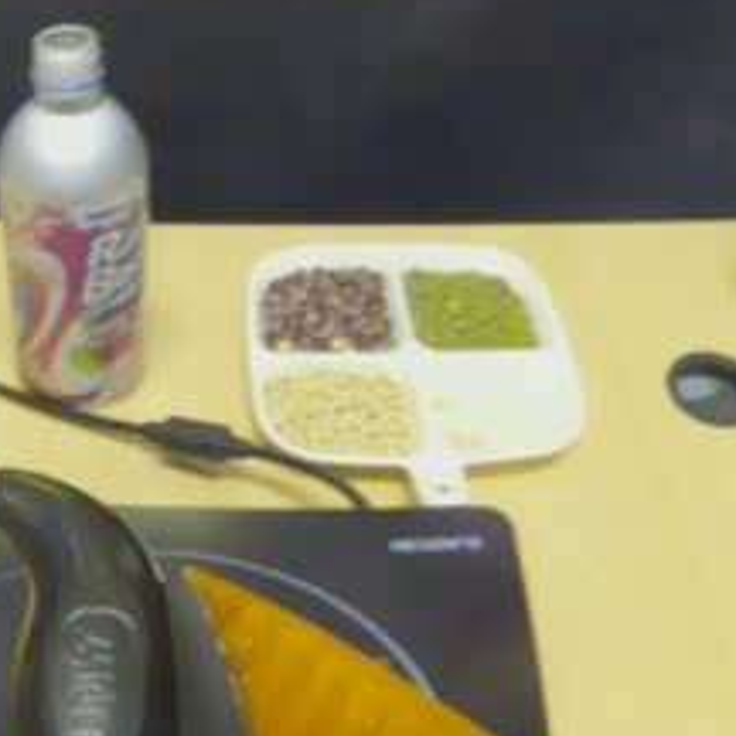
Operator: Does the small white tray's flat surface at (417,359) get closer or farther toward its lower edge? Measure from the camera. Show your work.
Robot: Normal (right, down, forward): [0.08, -0.70, -0.71]
Result: closer
